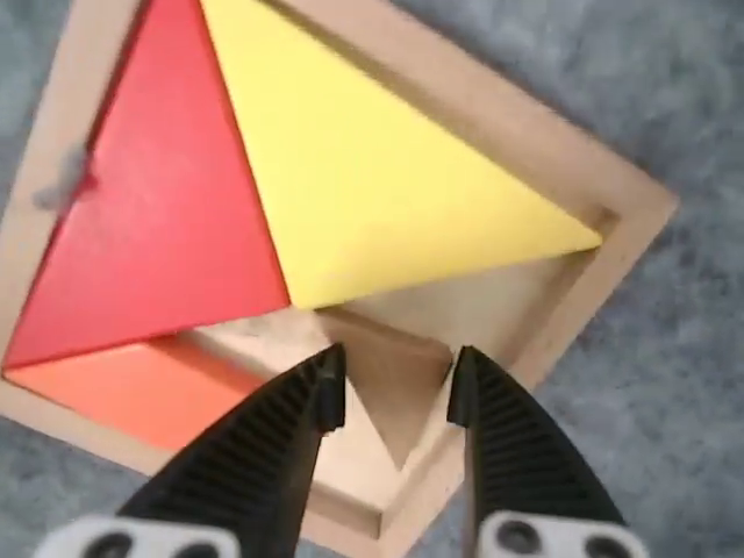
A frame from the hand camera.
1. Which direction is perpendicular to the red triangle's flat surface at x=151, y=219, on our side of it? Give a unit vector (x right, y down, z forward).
(-0.02, 0.34, -0.94)
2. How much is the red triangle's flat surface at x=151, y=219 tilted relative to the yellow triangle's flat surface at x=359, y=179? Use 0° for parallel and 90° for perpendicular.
1°
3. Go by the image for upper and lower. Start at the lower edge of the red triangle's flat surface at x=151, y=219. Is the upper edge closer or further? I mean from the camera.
Closer
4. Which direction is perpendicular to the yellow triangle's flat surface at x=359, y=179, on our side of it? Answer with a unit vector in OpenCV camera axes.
(-0.03, 0.36, -0.93)
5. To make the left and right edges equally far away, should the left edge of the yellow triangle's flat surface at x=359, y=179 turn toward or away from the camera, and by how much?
Turn it toward the camera by 3°
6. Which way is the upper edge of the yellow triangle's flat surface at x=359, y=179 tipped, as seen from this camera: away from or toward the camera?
Toward
